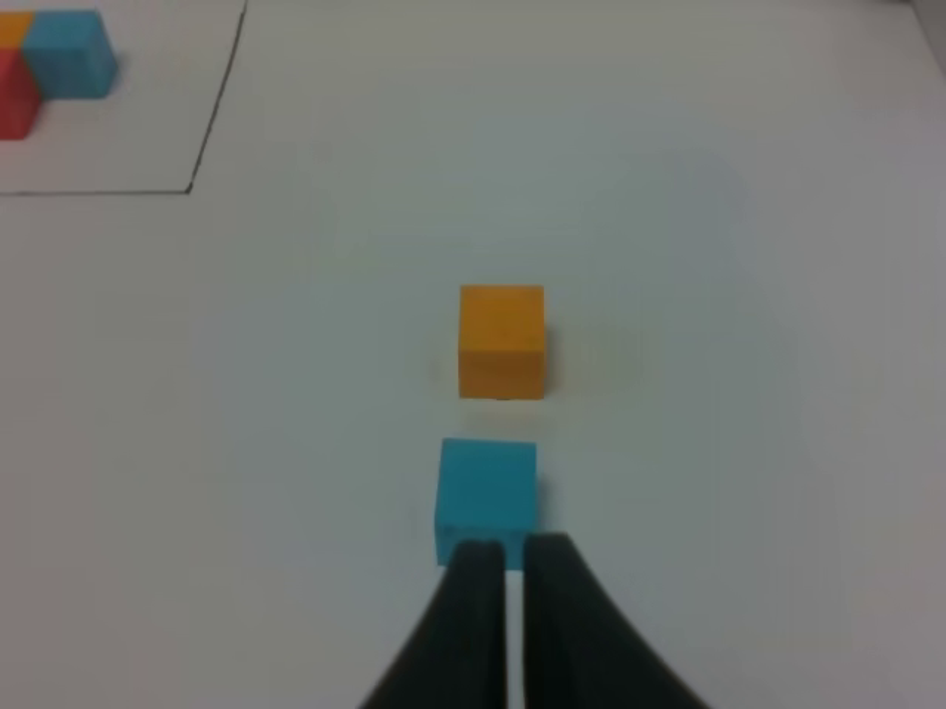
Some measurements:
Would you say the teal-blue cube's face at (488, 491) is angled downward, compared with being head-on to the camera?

No.

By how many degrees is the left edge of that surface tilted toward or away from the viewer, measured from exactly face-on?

Toward by 2 degrees.

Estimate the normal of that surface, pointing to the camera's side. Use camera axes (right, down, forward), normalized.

[0.01, -0.60, -0.80]

